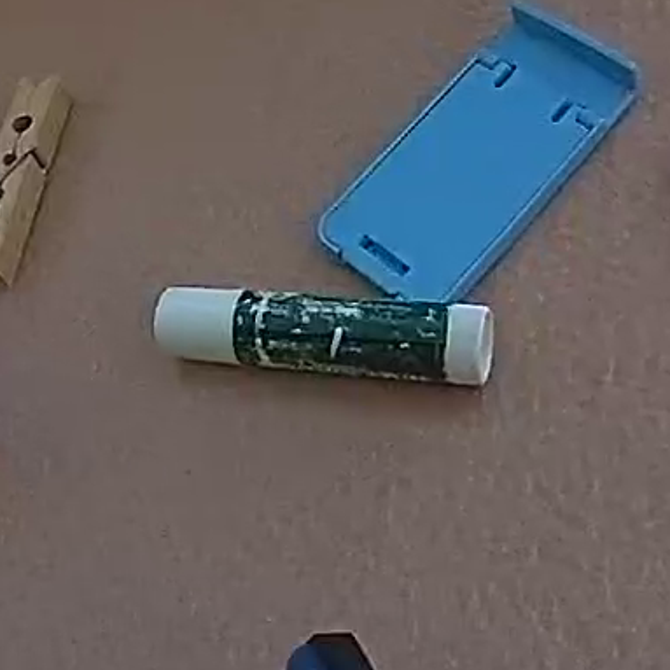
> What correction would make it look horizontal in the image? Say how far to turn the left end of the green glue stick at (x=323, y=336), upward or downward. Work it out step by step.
Ends: left (x=152, y=317); right (x=492, y=356)
Result: turn it down by 7°
